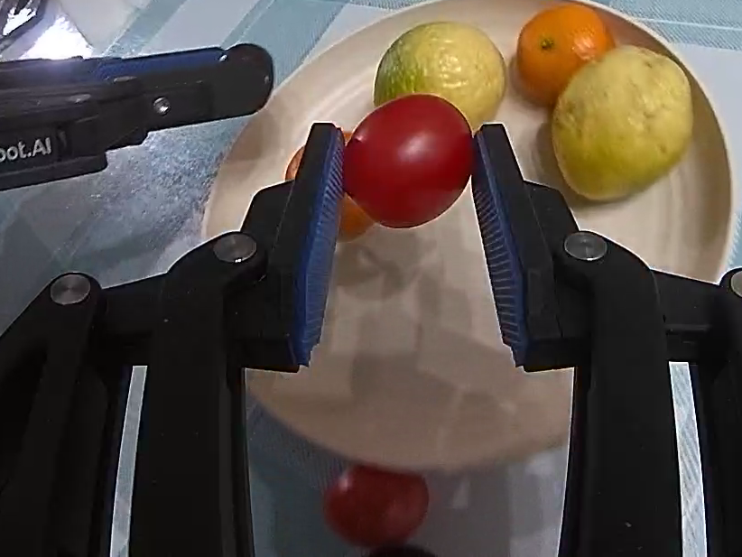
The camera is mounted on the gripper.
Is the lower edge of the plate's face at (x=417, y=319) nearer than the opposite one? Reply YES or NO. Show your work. Normal (right, down, forward): [-0.36, -0.37, -0.86]
Result: YES
